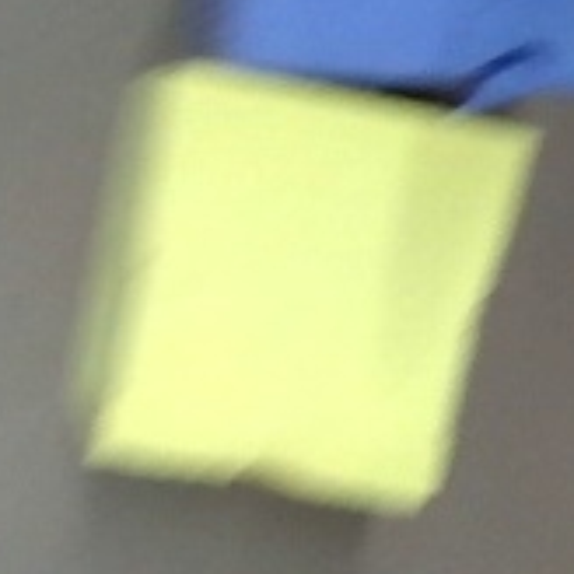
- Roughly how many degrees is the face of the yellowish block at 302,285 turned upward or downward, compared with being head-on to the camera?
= Downward by 8 deg
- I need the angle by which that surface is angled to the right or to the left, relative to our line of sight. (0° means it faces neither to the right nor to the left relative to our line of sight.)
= To the right by 11 deg
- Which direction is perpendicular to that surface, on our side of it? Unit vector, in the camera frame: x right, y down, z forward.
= [0.18, 0.14, -0.97]
